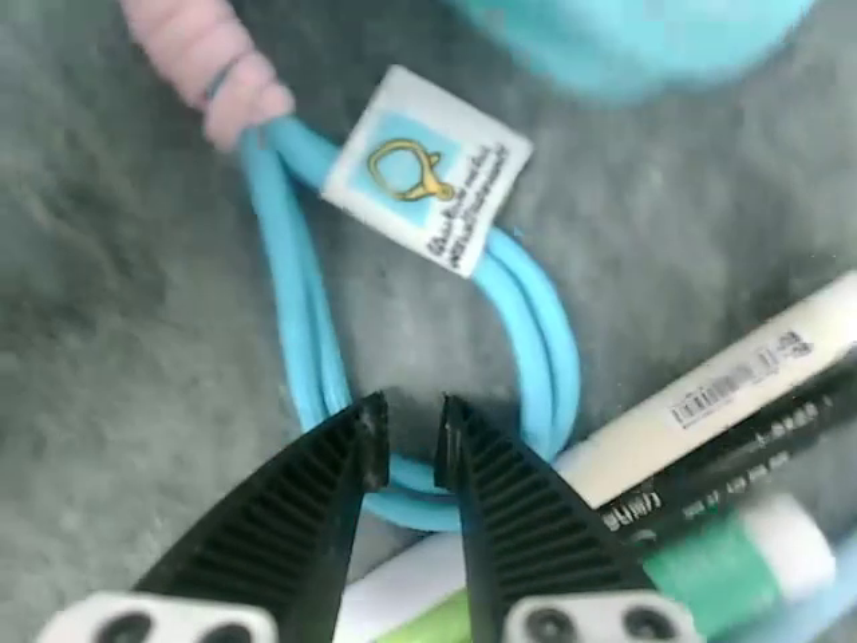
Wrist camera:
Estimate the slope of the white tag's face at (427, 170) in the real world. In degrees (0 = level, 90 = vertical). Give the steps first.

Normal (right, down, forward): x=0.08, y=0.08, z=-0.99
Up: x=0.07, y=0.22, z=-0.97
Result: 8°

